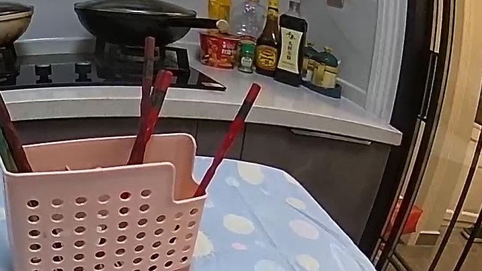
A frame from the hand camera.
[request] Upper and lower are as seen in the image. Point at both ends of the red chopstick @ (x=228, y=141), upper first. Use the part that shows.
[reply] (x=258, y=84) and (x=195, y=197)
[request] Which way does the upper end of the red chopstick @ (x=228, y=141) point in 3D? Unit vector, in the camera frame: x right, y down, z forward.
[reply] (0.50, -0.86, 0.11)
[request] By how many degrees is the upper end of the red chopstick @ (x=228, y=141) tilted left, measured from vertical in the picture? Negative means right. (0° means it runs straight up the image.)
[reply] -29
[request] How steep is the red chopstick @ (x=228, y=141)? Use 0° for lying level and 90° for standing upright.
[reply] 60°
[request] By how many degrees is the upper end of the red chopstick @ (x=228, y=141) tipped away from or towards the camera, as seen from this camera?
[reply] away by 5°
